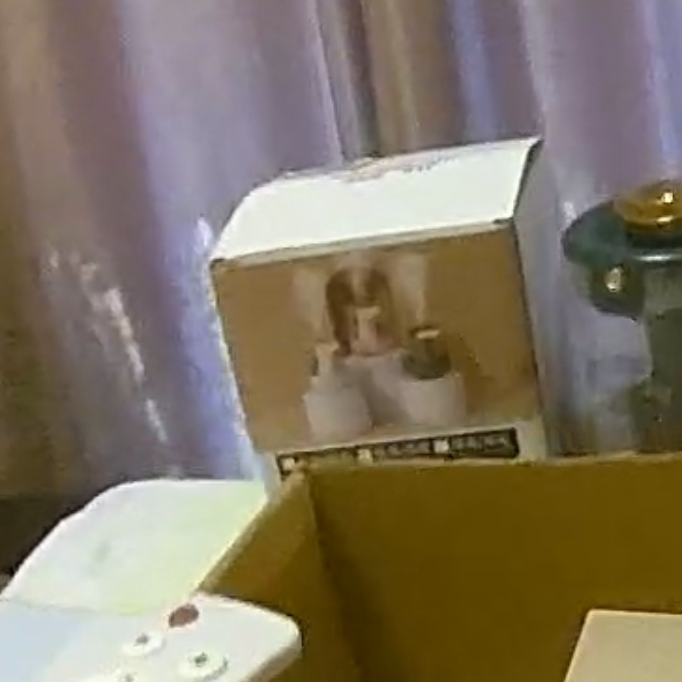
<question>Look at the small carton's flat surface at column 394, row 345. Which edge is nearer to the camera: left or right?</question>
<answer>The right edge</answer>
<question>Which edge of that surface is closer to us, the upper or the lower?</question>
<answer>The upper edge</answer>
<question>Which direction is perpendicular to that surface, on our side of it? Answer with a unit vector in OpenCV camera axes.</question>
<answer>x=-0.23, y=0.37, z=-0.90</answer>
